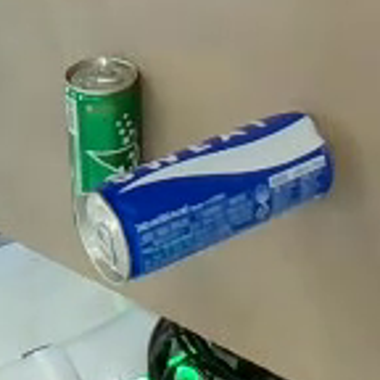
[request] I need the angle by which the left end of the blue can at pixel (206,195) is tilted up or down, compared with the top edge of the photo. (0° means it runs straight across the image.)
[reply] down by 24 degrees
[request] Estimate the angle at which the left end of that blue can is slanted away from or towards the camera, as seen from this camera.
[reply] towards the camera by 27 degrees
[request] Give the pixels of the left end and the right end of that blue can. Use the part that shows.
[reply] (87,248) and (325,141)
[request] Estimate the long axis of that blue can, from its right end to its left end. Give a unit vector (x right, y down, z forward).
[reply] [-0.82, 0.36, -0.44]
